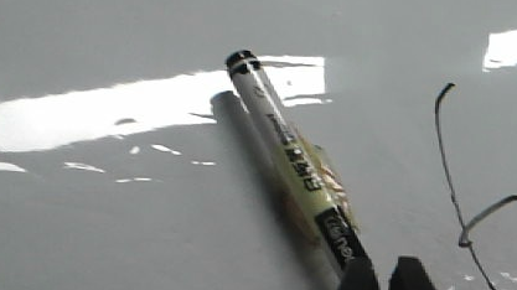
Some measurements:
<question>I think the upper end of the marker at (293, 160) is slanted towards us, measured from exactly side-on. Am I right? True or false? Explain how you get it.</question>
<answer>Ends: upper (233, 54); lower (352, 265)
Axis, lower to upper (right, down, forward): (-0.46, -0.84, 0.30)
Result: False</answer>
